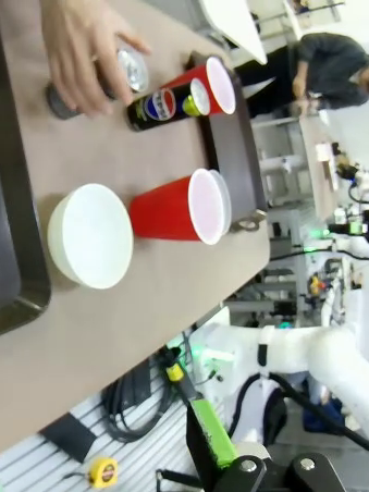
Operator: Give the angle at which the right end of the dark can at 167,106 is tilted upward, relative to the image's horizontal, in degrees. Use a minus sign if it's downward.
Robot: 17
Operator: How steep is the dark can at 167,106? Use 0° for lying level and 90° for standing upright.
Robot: 90°
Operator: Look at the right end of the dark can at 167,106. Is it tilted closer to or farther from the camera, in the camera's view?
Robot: closer
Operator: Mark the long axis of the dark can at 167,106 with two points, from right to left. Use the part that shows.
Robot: 208,94 and 127,119
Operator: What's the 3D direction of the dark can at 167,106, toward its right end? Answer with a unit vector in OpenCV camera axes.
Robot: (0.88, -0.07, -0.46)
